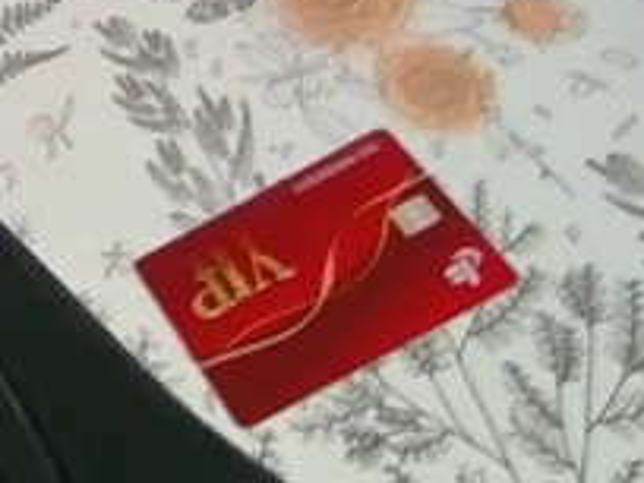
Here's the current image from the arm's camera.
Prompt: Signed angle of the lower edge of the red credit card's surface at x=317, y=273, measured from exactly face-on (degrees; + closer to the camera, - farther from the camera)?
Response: 24

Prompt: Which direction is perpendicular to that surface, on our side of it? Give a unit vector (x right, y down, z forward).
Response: [-0.06, -0.42, -0.91]

